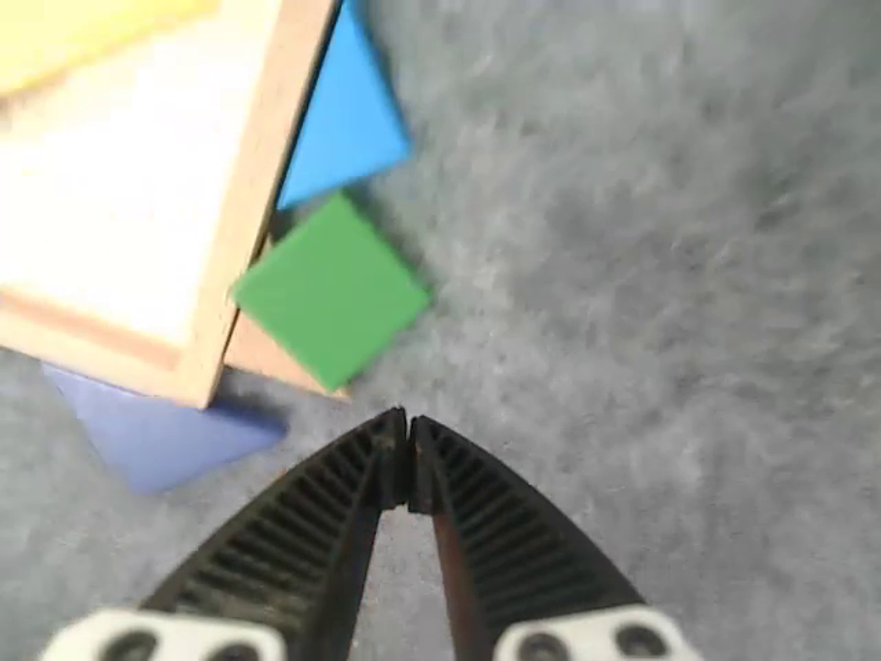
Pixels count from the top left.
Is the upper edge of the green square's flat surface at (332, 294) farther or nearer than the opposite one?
nearer

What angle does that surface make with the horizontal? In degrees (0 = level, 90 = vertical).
6 degrees

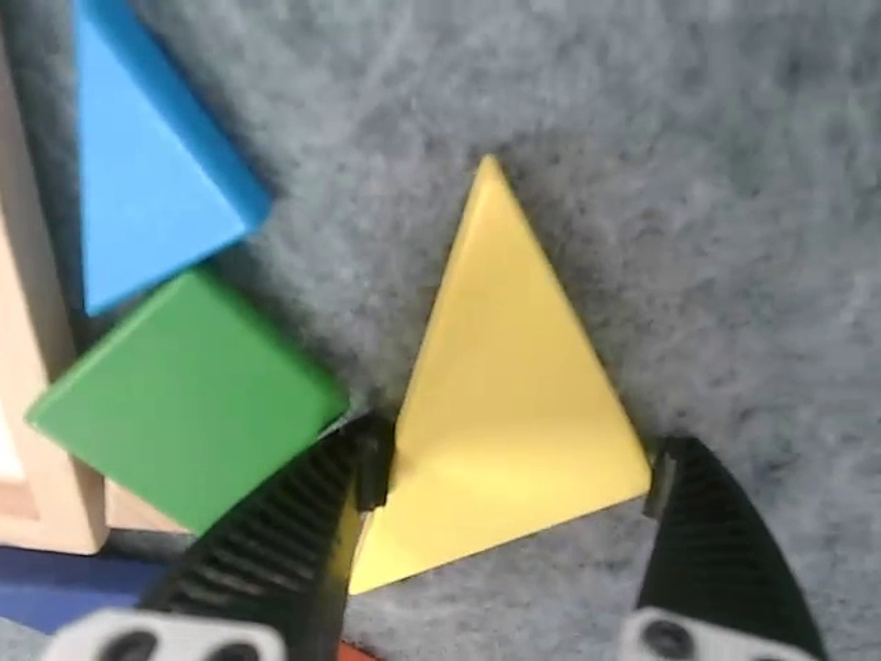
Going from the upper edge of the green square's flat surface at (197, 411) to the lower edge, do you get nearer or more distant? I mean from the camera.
more distant

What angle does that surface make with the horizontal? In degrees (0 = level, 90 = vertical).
14 degrees

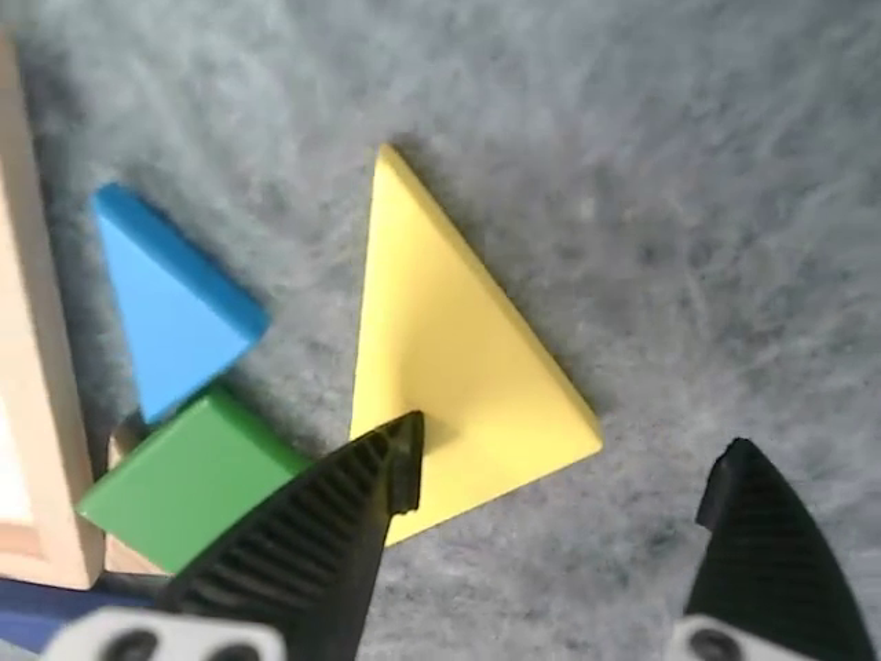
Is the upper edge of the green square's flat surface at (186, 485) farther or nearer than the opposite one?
nearer

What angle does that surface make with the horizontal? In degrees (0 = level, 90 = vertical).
4 degrees

